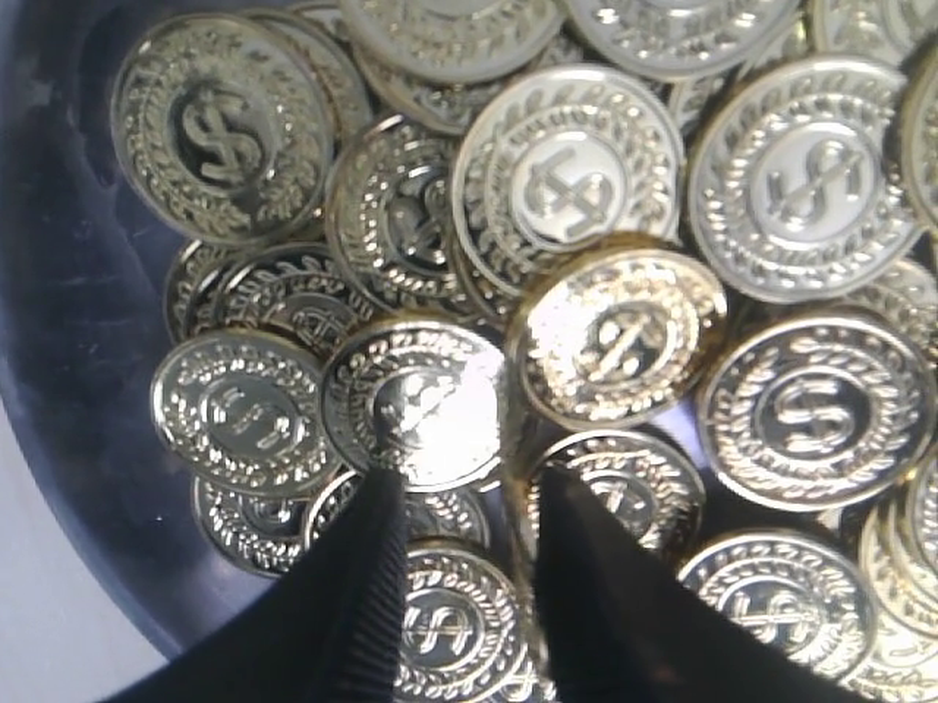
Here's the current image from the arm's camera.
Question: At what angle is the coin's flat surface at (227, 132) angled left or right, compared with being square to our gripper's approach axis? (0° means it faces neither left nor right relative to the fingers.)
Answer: Left by 7°.

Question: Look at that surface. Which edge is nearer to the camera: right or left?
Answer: Right.

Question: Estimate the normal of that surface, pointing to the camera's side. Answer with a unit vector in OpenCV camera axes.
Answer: (-0.10, 0.34, -0.93)

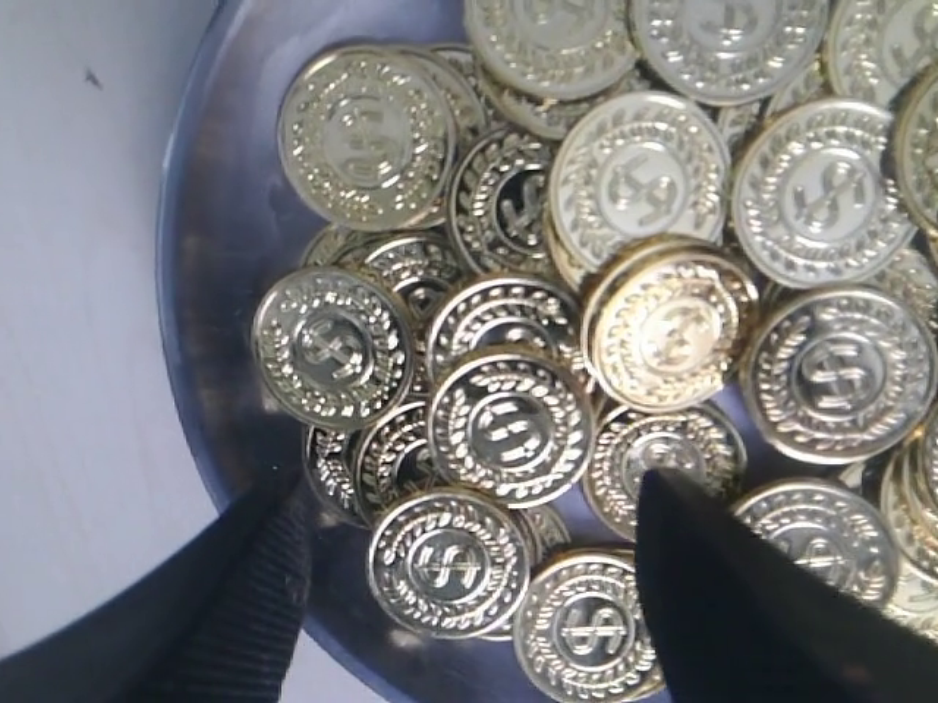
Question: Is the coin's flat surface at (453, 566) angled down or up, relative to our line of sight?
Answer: Down.

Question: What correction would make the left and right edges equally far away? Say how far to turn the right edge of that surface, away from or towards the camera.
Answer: Turn it away from the camera by 4°.

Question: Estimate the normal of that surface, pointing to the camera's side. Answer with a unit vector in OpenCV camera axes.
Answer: (-0.04, 0.25, -0.97)

